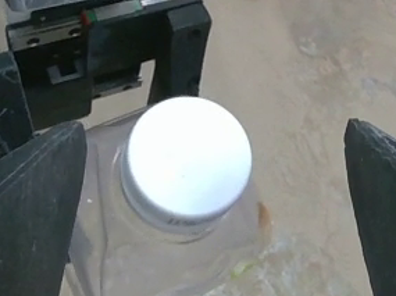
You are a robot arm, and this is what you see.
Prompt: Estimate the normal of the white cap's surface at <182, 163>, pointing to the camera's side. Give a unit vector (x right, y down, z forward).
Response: [0.19, -0.30, -0.94]

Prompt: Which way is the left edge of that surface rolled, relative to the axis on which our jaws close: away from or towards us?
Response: Towards us

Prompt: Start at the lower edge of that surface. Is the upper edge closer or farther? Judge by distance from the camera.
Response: Farther

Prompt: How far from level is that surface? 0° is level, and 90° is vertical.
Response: 7 deg

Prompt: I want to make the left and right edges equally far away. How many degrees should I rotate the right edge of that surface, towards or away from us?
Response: Turn it towards us by 10 deg

